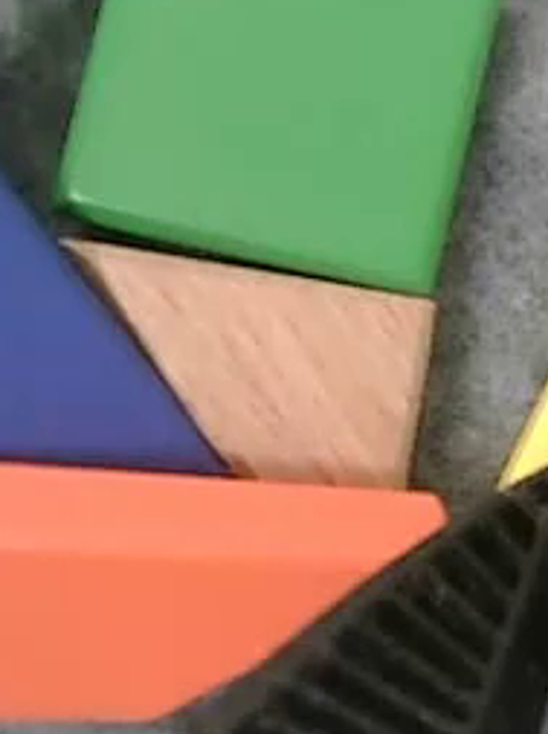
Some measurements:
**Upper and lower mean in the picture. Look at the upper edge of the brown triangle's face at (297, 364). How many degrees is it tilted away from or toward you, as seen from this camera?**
2 deg toward me

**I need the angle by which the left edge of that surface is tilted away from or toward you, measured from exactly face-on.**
2 deg away from me

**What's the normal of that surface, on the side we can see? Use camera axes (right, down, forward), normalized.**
x=-0.05, y=0.04, z=-1.00

